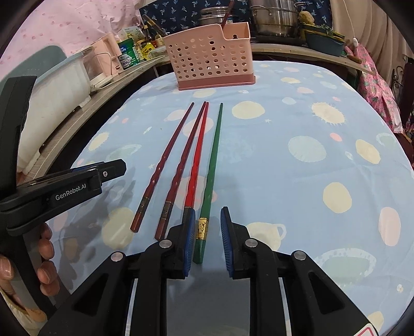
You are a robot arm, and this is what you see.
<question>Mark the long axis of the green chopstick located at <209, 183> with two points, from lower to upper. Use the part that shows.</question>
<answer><196, 263> and <221, 103></answer>
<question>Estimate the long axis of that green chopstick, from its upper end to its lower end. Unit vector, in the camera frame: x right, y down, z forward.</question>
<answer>(-0.14, 0.76, -0.63)</answer>
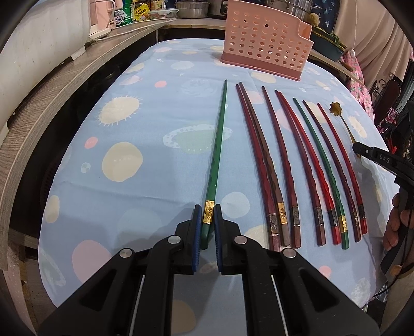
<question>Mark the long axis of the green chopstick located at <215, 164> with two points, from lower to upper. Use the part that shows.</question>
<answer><202, 249> and <226, 79></answer>
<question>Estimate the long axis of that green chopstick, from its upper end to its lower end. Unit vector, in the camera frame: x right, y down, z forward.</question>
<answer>(-0.14, 0.85, -0.50)</answer>
